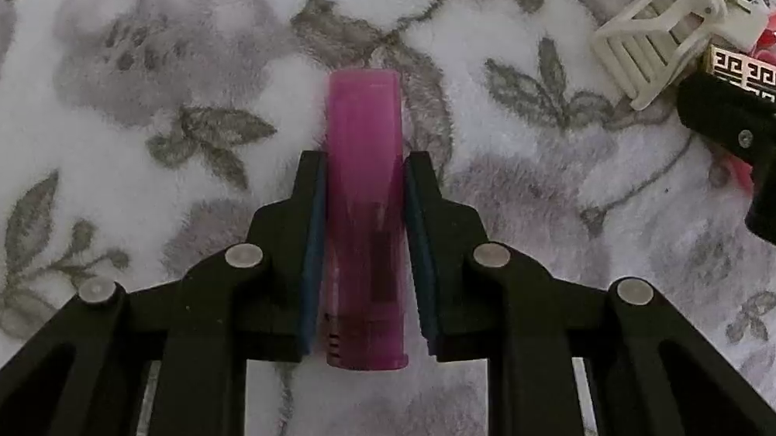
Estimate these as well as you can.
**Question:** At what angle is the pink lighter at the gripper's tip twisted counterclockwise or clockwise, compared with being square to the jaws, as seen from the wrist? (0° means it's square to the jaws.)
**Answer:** 1 degree CCW

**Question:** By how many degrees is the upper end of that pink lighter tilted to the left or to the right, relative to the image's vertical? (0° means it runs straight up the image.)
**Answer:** 1 degree left

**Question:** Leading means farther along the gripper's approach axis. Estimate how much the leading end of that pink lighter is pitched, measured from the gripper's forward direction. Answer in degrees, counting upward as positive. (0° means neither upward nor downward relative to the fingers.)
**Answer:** 55

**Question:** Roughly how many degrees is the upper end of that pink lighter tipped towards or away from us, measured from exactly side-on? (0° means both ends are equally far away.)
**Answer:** 2 degrees towards

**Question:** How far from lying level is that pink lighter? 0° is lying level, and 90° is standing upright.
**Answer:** 3 degrees

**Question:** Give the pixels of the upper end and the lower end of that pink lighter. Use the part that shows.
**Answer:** (x=361, y=69) and (x=367, y=370)

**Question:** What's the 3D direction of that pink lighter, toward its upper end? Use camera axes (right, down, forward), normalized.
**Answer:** [-0.03, -1.00, -0.02]

